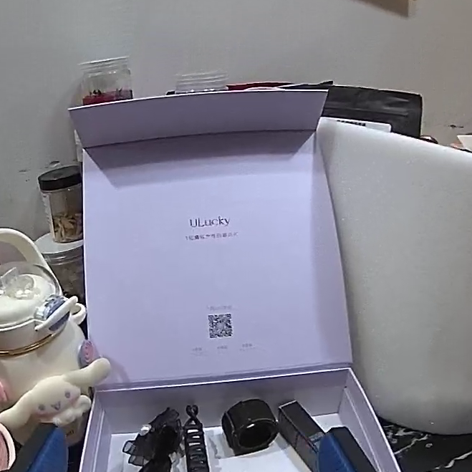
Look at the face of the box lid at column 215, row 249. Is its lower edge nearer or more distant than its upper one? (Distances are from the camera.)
nearer
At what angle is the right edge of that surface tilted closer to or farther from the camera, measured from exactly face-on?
2° farther
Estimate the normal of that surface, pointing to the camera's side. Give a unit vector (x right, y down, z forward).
x=0.08, y=-0.29, z=-0.95
